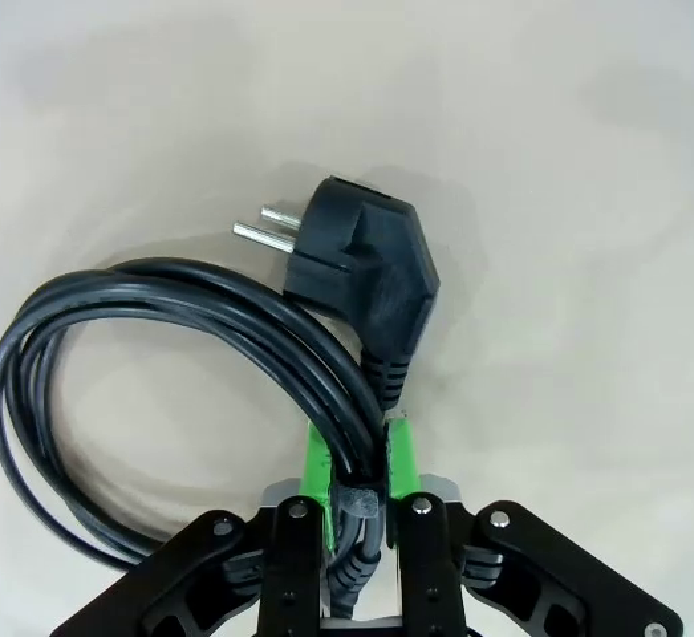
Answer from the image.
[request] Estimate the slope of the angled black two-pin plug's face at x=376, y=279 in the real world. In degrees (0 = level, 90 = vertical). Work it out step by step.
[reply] Normal (right, down, forward): (-0.05, 0.37, -0.93)
Up: (0.00, 0.33, -0.94)
Result: 4°.
